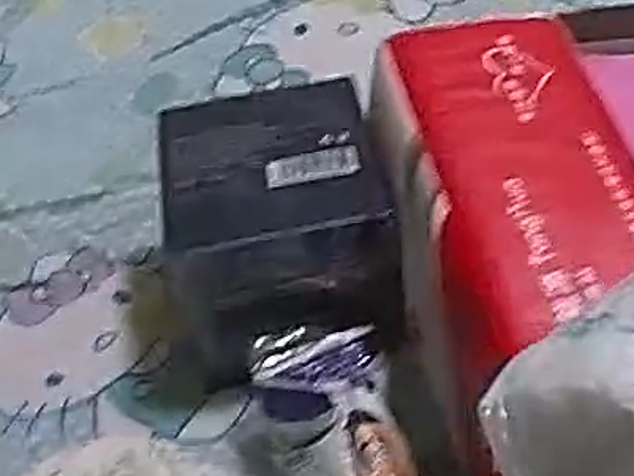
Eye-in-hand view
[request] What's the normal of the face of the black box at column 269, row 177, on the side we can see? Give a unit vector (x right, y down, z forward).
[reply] [-0.09, -0.65, -0.76]
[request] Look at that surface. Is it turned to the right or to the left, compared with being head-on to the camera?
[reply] left
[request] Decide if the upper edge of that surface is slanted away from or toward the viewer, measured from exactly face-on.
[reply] away
